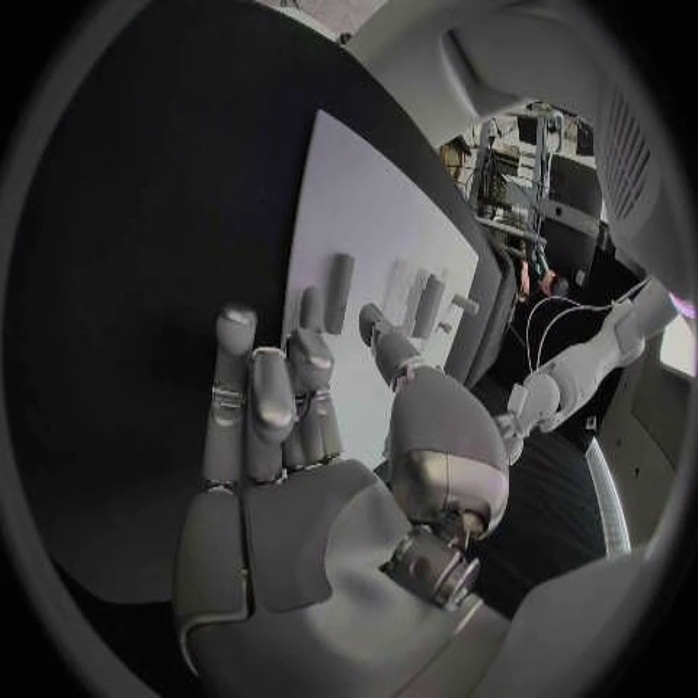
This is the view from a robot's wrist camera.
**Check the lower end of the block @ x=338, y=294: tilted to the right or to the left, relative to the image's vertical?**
left

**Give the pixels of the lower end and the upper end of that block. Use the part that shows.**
x=331, y=334 and x=345, y=253

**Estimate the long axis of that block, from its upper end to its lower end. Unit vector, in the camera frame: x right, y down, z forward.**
x=-0.22, y=0.93, z=0.31

